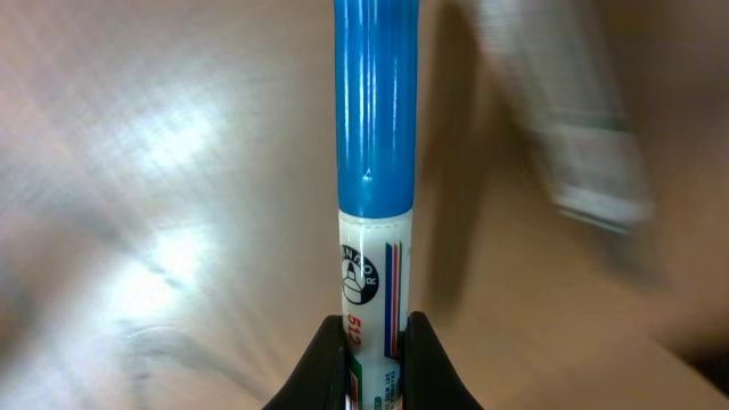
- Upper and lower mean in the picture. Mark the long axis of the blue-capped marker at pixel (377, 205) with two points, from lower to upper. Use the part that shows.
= (376, 409) and (378, 0)
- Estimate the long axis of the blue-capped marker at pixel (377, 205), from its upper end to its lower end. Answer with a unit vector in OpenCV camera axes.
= (0.00, 0.97, 0.23)
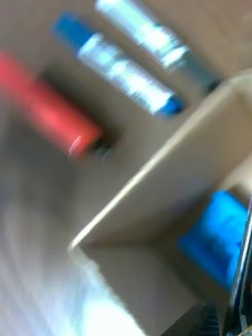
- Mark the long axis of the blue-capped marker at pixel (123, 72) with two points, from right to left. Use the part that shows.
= (177, 115) and (57, 20)
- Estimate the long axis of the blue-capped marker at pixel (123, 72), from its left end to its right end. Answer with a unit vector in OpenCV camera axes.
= (0.62, 0.59, -0.52)
